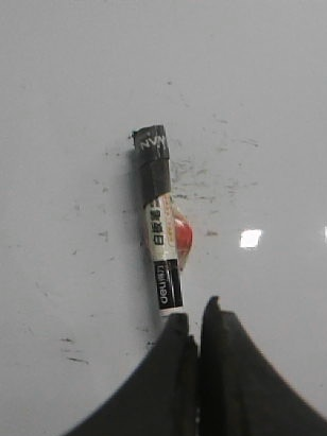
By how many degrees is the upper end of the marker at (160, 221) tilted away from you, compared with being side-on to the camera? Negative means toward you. 6
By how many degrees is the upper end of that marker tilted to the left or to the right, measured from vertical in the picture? 7° to the left
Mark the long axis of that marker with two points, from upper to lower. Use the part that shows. (149, 126) and (171, 315)
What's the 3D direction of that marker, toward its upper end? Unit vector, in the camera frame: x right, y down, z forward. [-0.11, -0.99, 0.11]
